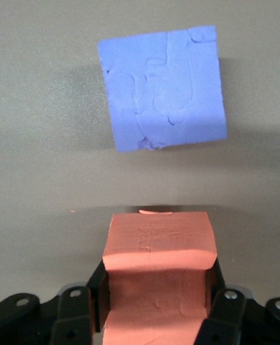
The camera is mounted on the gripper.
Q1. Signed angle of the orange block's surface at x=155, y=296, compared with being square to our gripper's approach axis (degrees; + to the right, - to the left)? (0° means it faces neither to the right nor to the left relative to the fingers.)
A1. 4

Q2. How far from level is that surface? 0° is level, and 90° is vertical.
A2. 4 deg

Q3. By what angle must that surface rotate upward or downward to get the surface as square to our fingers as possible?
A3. turn it 2 deg upward

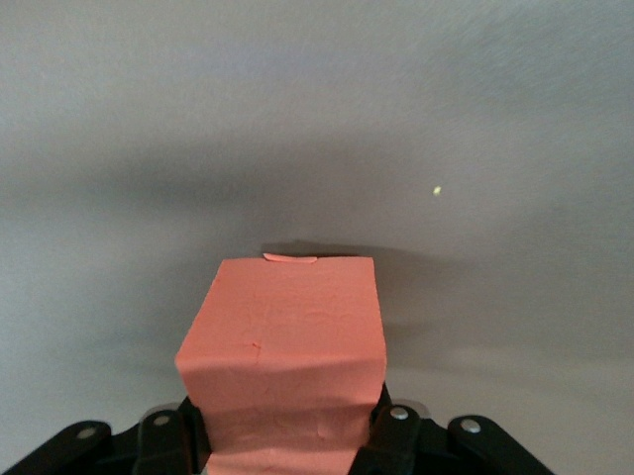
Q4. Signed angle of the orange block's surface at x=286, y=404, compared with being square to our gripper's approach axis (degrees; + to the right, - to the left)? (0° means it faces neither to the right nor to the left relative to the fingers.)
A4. 0

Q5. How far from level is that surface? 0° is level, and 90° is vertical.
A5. 11 deg

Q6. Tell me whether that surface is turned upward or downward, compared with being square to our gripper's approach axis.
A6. downward

